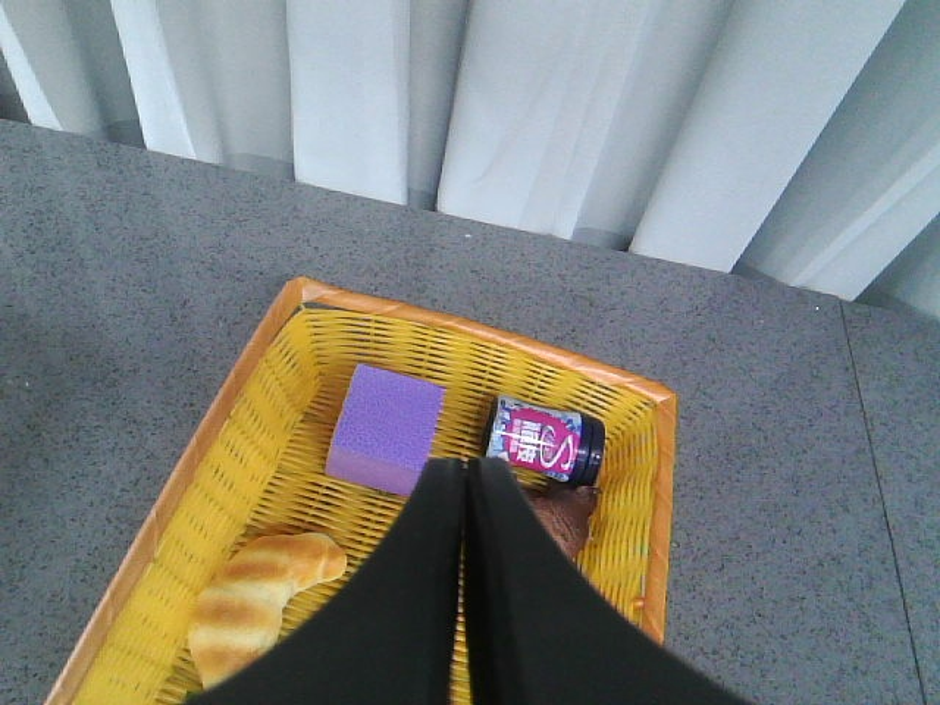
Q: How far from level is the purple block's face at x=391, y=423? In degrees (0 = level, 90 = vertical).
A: 5°.
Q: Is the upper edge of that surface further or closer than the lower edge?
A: Further.
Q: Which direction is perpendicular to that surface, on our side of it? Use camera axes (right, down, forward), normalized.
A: [0.21, -0.47, -0.86]
